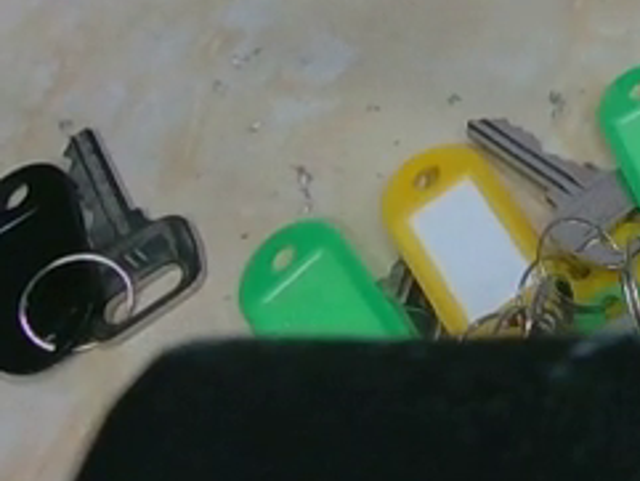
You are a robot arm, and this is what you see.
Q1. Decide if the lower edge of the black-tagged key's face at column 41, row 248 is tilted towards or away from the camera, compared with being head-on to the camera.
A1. towards

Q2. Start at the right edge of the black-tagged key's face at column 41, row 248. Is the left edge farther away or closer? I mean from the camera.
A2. farther away

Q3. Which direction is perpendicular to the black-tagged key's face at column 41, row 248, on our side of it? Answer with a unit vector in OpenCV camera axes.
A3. x=-0.48, y=-0.44, z=-0.76

